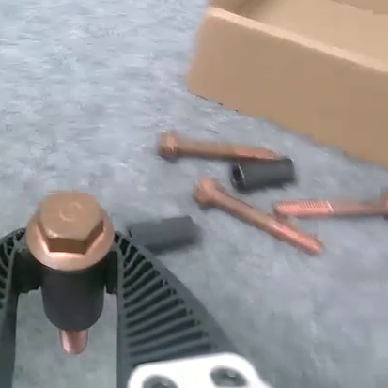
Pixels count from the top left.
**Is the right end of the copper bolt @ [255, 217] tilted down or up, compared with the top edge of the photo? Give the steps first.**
Ends: right [322, 250]; left [196, 188]
Result: Down

